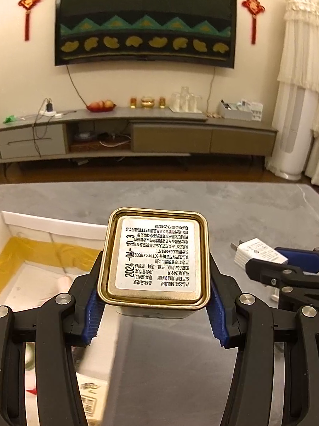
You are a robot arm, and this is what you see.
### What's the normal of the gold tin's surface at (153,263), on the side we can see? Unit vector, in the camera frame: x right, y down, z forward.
(0.06, -0.52, -0.85)

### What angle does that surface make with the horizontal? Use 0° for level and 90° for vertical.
22°

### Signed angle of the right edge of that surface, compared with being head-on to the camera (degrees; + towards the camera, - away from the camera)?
-2

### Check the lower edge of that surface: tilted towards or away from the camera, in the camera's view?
towards

